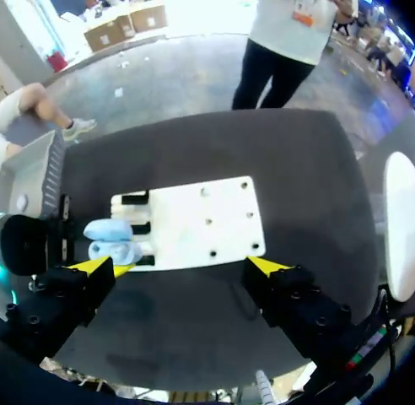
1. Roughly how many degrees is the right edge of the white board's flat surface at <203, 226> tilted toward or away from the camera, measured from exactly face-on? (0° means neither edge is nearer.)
Toward by 2 deg.
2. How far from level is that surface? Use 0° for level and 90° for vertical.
1 deg.
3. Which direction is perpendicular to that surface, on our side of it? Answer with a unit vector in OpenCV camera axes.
(-0.01, -0.25, -0.97)
